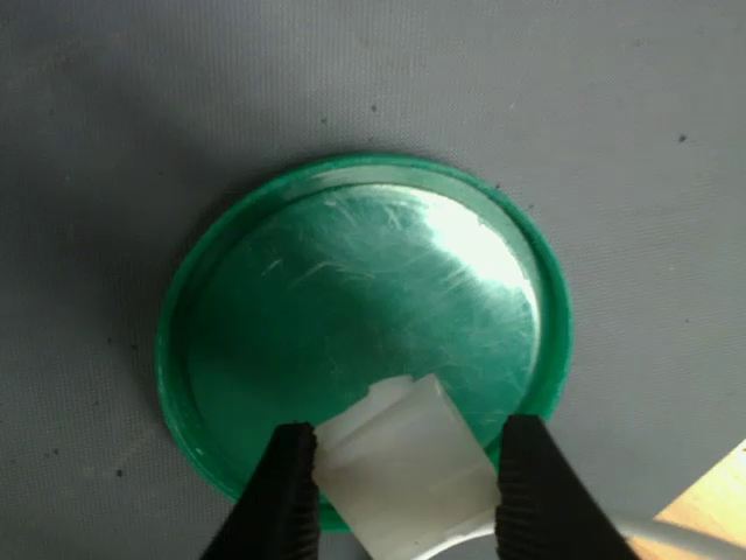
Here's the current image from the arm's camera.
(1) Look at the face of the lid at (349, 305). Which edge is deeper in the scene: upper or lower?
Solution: the lower edge
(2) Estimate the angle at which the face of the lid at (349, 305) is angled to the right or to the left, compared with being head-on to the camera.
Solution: to the right by 5 degrees
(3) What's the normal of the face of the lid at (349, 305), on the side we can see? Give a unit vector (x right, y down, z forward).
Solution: x=0.12, y=0.33, z=-0.94
